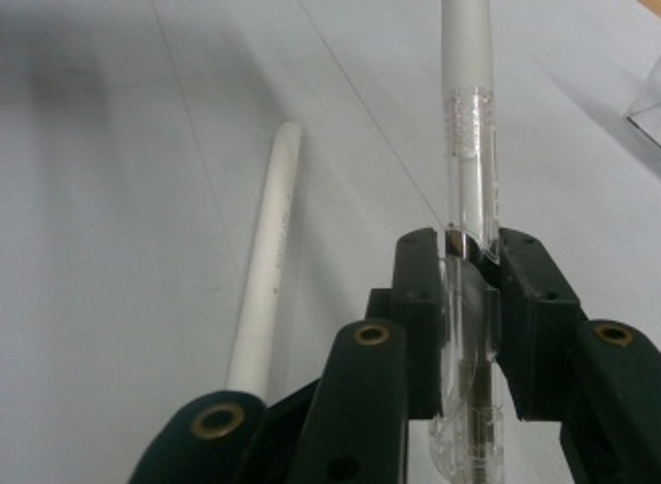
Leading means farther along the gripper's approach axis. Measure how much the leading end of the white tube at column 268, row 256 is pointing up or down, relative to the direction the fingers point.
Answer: 36 deg up
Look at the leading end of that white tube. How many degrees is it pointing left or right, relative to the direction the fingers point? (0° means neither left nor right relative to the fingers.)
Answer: 5 deg left
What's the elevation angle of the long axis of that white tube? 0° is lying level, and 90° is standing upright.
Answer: 0 deg
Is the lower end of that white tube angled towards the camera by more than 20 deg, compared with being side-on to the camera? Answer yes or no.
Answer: yes
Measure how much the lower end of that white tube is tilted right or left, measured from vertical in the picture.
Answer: 9 deg left
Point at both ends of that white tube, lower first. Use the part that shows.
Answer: column 245, row 397 and column 290, row 122
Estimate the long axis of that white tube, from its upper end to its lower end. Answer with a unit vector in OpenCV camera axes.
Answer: (-0.05, 0.81, -0.59)
